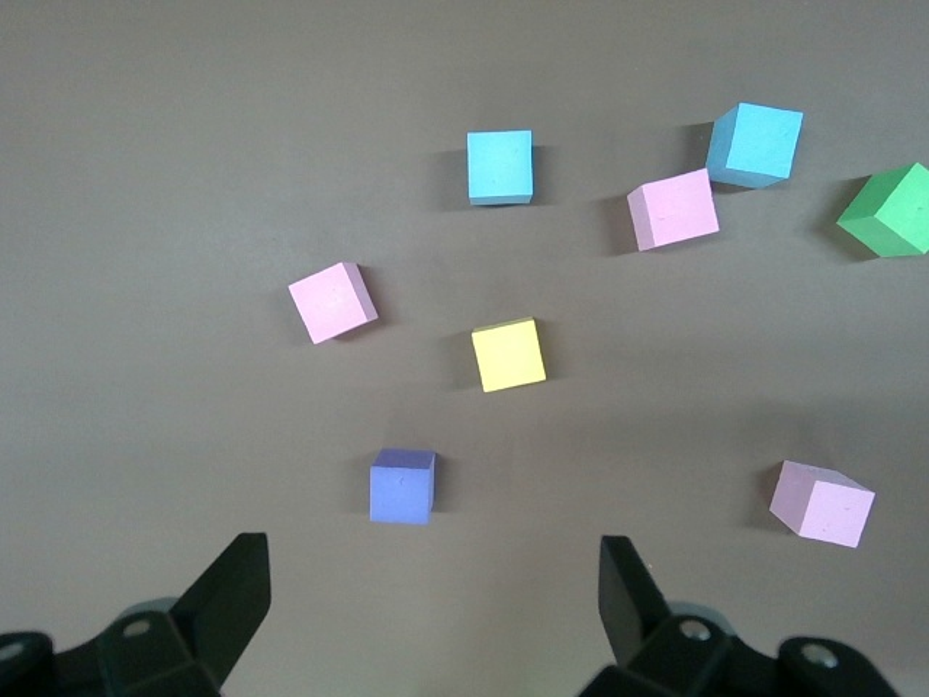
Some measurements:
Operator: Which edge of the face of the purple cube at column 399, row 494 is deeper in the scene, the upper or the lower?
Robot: Lower
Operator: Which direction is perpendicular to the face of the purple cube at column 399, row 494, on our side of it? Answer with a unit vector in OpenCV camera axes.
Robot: [-0.04, 0.09, -1.00]
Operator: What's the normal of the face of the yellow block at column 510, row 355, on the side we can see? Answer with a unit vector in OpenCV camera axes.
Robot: [-0.04, 0.11, -0.99]
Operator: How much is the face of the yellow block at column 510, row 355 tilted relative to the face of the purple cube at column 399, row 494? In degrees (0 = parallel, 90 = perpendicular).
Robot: 1 deg
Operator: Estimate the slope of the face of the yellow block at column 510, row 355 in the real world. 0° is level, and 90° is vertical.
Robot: 0 deg
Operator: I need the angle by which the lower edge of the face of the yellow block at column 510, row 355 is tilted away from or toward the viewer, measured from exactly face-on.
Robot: Away by 7 deg
